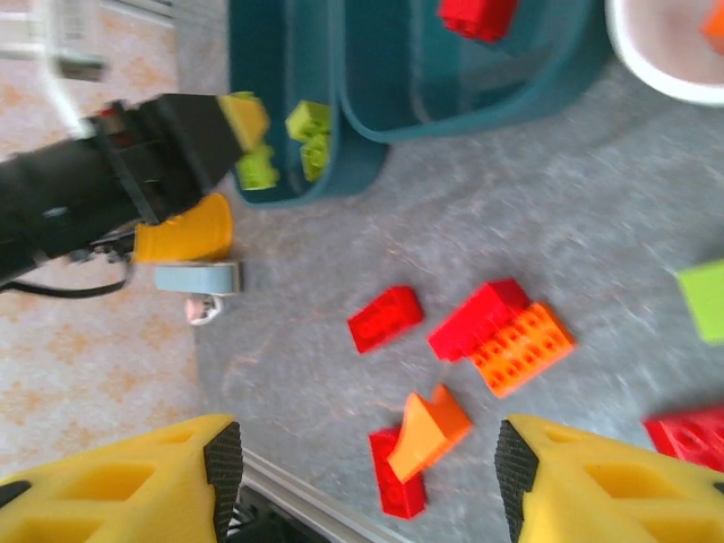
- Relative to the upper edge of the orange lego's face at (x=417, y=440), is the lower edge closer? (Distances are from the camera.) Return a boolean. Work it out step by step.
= Normal (right, down, forward): x=-0.73, y=0.08, z=-0.67
Result: False
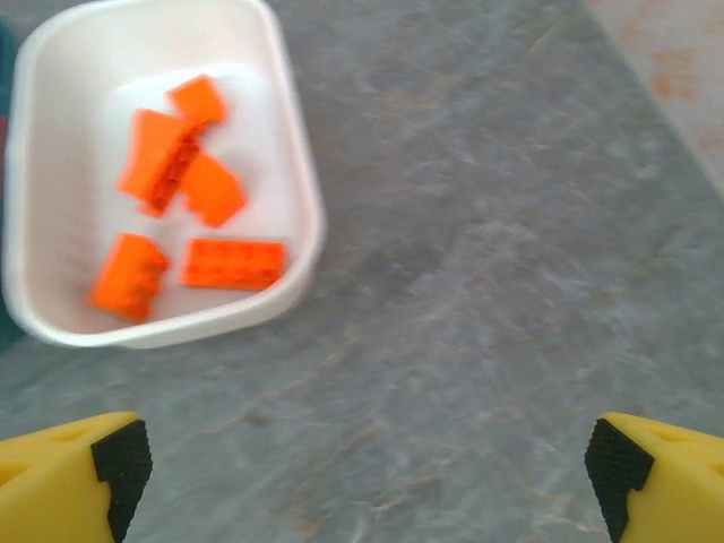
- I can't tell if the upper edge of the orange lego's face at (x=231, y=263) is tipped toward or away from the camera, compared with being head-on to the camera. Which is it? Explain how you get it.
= Normal (right, down, forward): x=0.01, y=-0.34, z=-0.94
Result: Away from the camera
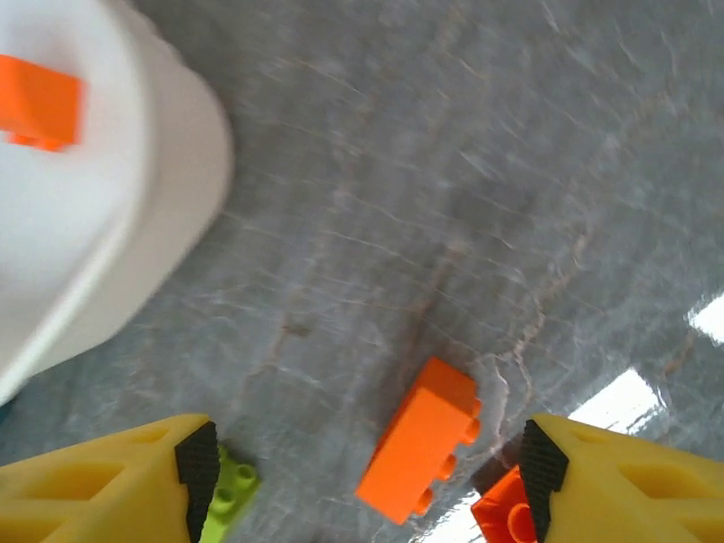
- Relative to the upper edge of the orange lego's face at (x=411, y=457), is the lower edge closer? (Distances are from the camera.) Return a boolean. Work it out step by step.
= Normal (right, down, forward): x=-0.27, y=0.13, z=-0.96
Result: False
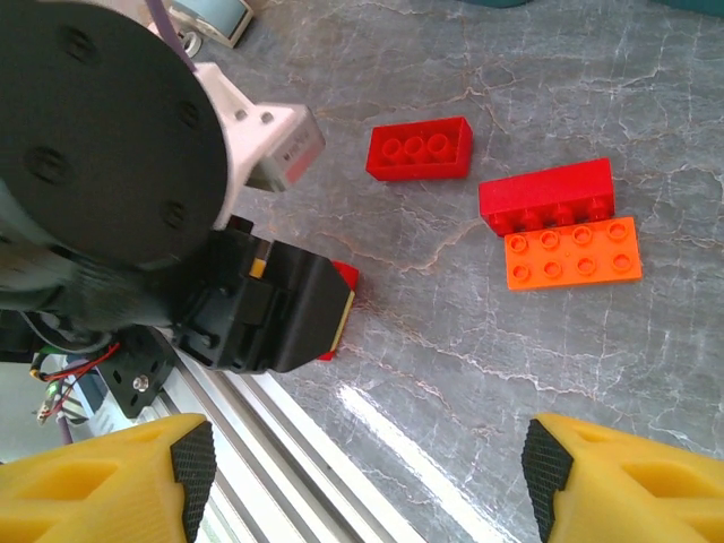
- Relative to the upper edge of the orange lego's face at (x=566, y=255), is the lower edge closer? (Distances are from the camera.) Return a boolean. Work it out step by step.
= Normal (right, down, forward): x=-0.50, y=-0.21, z=-0.84
Result: True
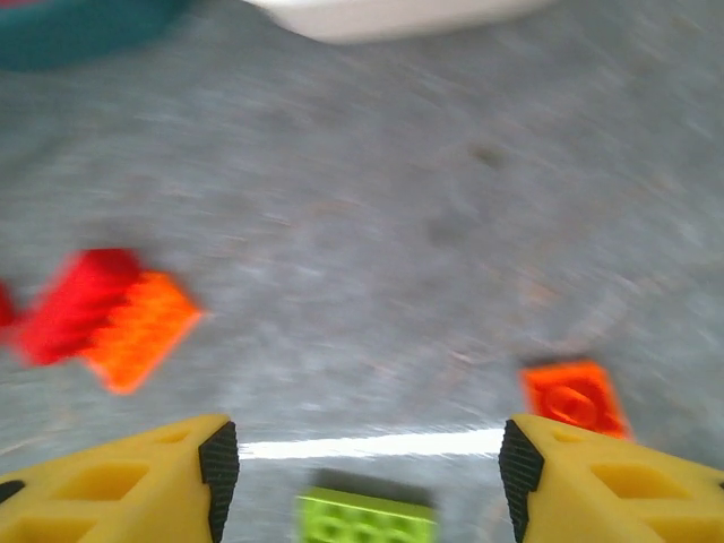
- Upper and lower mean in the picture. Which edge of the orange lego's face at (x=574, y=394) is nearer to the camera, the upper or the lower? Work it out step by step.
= Normal (right, down, forward): x=-0.36, y=-0.54, z=-0.76
Result: The lower edge
